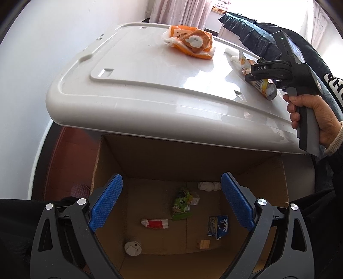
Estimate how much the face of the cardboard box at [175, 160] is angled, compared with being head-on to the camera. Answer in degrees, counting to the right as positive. -3
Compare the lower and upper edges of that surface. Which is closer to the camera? The upper edge
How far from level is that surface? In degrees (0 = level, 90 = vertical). 90 deg
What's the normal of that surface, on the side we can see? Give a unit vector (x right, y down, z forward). x=-0.03, y=0.88, z=-0.47
